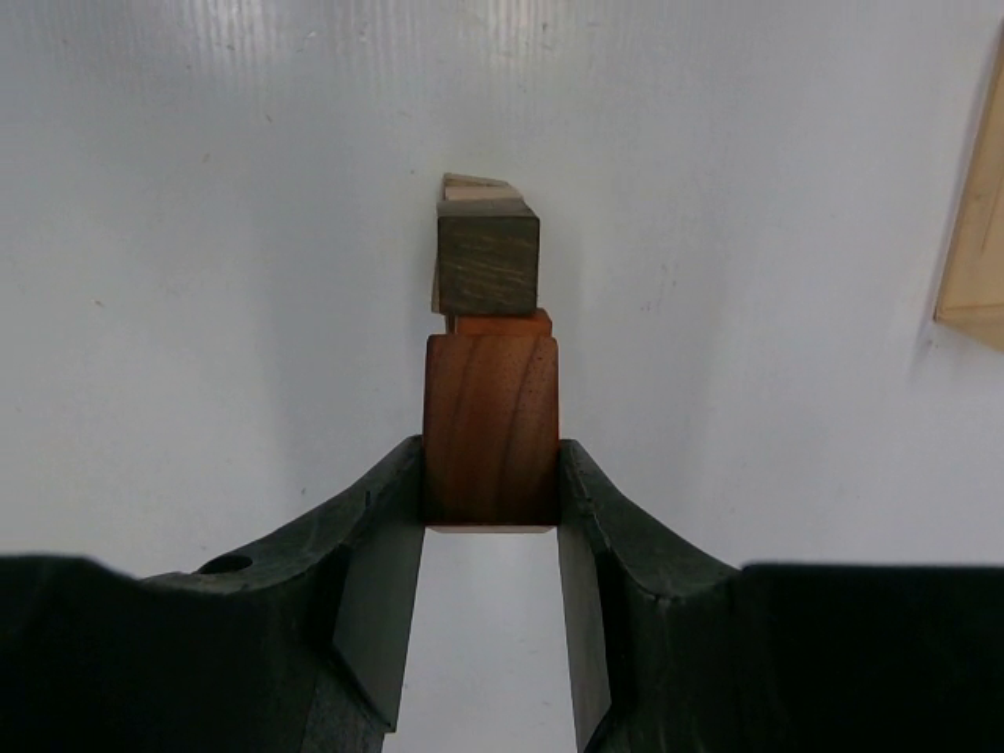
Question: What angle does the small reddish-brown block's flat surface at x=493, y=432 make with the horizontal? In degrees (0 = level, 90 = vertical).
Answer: 31 degrees

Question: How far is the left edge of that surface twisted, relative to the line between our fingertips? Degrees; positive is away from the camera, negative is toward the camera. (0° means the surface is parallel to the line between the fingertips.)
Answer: -2

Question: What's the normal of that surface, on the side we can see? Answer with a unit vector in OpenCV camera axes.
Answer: (0.01, -0.12, -0.99)

